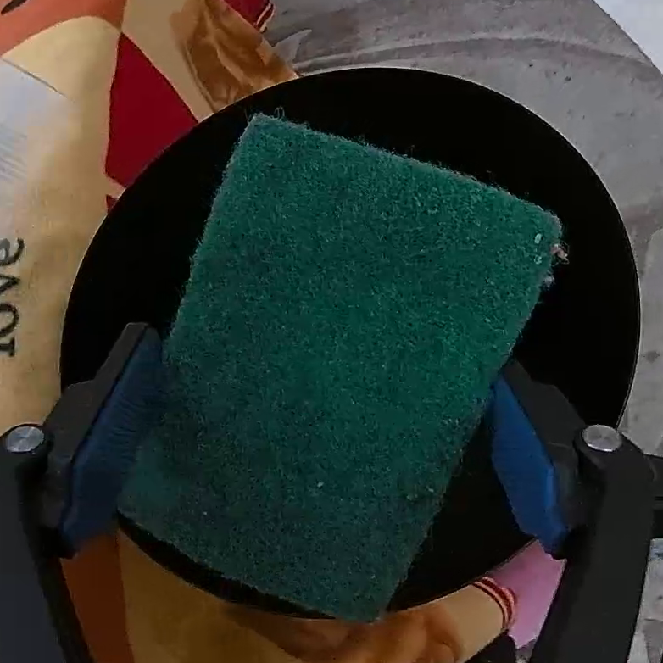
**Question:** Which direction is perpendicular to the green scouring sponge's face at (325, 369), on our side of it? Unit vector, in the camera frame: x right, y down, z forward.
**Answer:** (-0.15, 0.11, -0.98)

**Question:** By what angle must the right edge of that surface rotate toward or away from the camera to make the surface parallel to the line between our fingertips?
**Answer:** Turn it away from the camera by 12 deg.

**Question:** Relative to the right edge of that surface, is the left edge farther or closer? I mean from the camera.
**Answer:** Farther.

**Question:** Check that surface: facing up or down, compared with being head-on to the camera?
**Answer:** Down.

